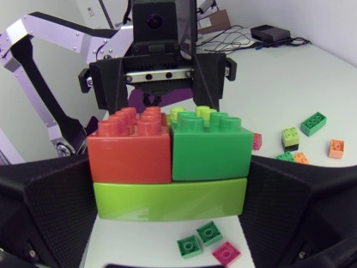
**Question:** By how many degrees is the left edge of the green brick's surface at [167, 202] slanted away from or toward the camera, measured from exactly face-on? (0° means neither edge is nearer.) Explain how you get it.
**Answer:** Normal (right, down, forward): x=0.08, y=0.26, z=-0.96
Result: 2° toward

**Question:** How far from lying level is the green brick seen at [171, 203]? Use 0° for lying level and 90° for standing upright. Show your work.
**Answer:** Ends: right [248, 194]; left [93, 202]
Axis, left to right (right, down, forward): x=1.00, y=-0.05, z=0.07
Up: x=-0.31, y=-0.74, z=-0.60
Result: 18°

